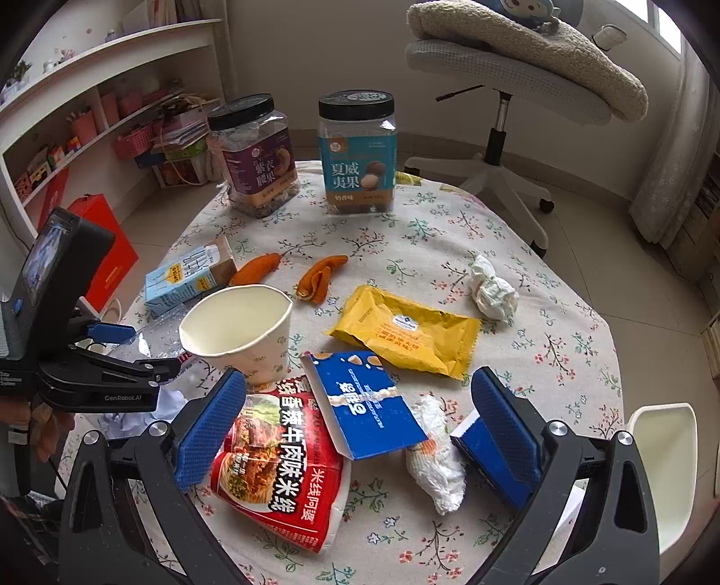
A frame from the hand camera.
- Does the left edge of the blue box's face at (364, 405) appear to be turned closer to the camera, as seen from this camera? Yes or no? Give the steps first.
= Normal (right, down, forward): [0.29, -0.86, -0.41]
Result: Yes
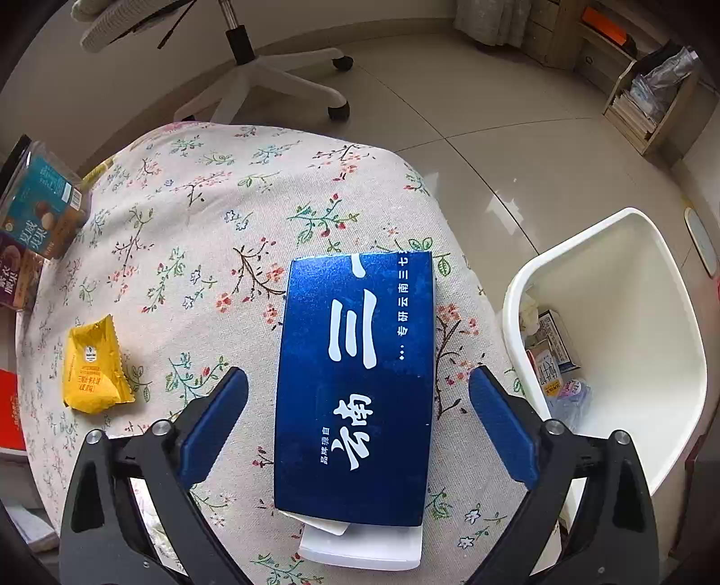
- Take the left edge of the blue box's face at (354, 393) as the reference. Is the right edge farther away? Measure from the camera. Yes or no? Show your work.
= Normal (right, down, forward): [-0.13, -0.30, -0.94]
Result: No
